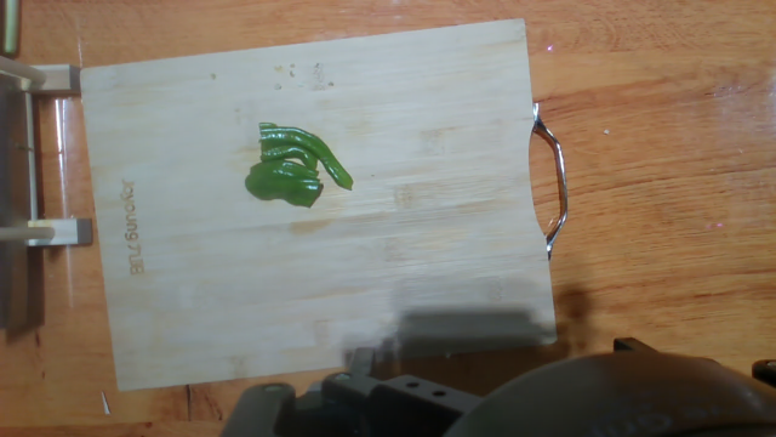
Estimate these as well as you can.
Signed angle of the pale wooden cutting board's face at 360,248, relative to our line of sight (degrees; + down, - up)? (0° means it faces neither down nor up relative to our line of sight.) 5
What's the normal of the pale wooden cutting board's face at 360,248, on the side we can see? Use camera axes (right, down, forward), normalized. x=-0.01, y=0.03, z=-1.00
